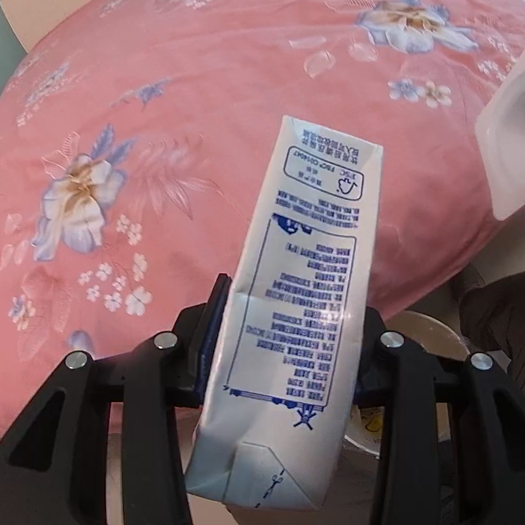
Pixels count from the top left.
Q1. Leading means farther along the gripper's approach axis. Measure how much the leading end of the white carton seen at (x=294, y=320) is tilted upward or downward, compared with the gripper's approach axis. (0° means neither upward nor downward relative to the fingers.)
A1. up by 46°

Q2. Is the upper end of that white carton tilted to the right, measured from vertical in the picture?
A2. yes

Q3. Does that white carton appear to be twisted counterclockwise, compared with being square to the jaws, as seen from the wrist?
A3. no

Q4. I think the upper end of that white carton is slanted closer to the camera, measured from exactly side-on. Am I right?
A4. no

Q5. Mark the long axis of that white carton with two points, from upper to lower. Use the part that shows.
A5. (x=333, y=124) and (x=245, y=508)

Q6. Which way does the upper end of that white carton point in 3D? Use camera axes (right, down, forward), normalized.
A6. [0.25, -0.92, 0.29]

